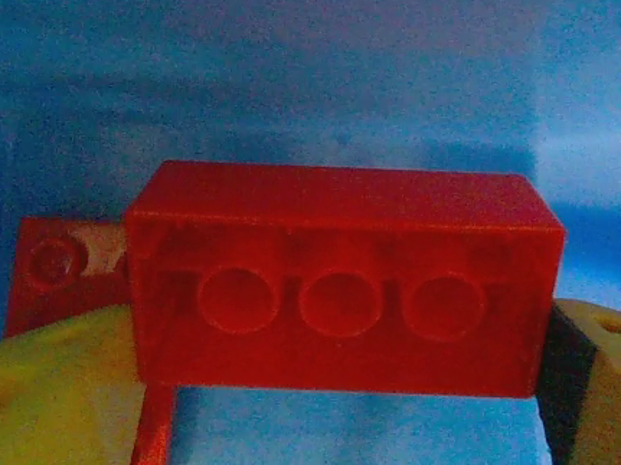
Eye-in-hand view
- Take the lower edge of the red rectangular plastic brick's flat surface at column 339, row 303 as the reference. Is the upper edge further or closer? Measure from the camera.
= closer
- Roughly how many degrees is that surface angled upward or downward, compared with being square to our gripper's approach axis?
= up by 15 deg
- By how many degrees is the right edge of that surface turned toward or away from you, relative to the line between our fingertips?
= away by 1 deg
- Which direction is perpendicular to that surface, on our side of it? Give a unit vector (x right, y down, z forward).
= [-0.03, 0.37, -0.93]
